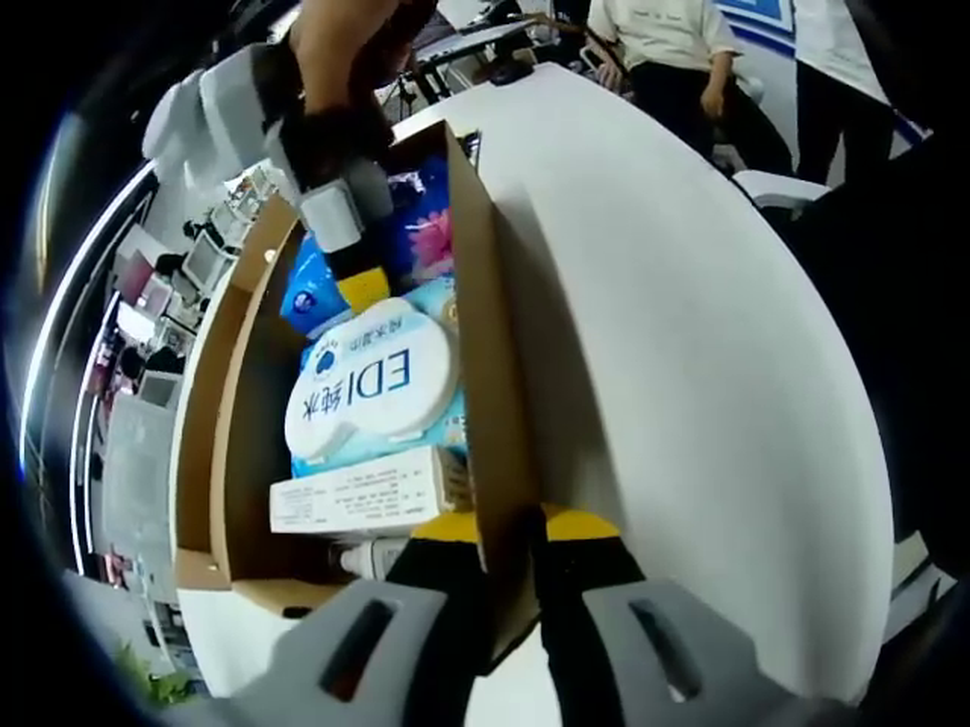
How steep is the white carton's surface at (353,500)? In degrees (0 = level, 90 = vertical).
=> 1 degree.
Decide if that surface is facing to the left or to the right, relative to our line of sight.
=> Left.
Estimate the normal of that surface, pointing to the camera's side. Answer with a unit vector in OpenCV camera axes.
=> [-0.40, -0.40, -0.82]
